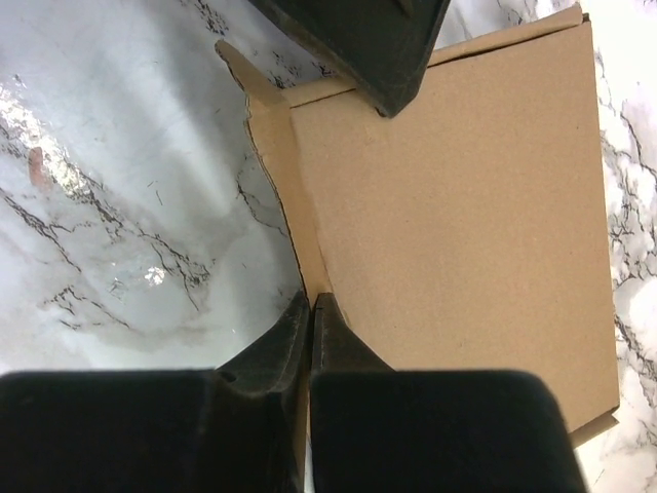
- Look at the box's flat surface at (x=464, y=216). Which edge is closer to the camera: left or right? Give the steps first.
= Normal (right, down, forward): [0.25, 0.23, -0.94]
Result: The left edge.
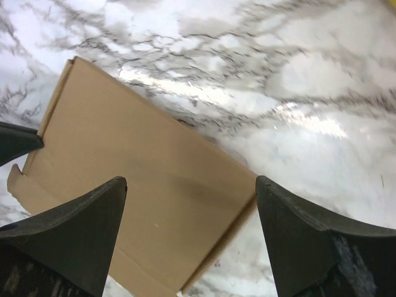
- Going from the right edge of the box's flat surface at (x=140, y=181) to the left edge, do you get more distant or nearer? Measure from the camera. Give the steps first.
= Normal (right, down, forward): [-0.23, 0.13, -0.97]
Result: More distant.
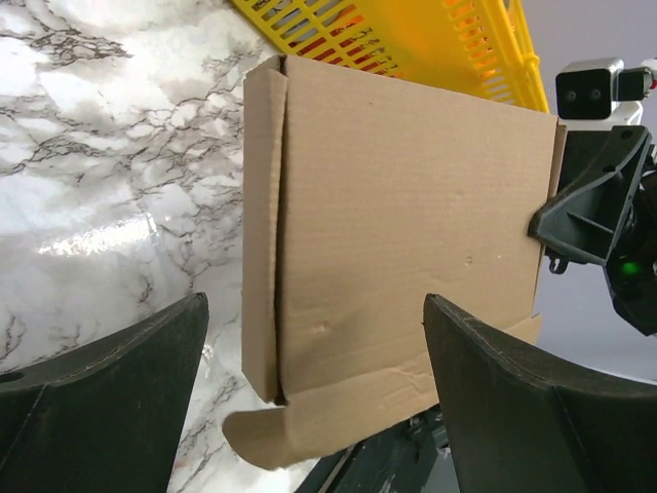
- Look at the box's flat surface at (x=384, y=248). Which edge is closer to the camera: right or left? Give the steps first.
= Normal (right, down, forward): [0.57, 0.15, -0.81]
Result: The left edge.
